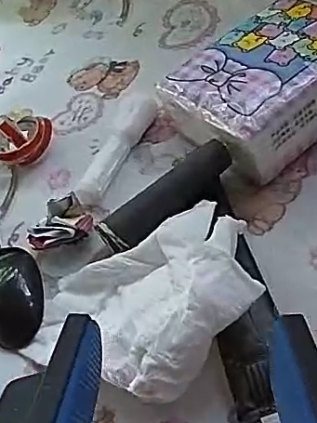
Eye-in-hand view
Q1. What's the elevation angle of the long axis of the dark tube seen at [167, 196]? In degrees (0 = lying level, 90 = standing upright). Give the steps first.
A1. Ends: right [228, 150]; left [105, 242]
Axis, left to right (right, down, forward): (0.79, -0.59, 0.16)
Up: (-0.28, -0.63, -0.73)
Result: 2 degrees

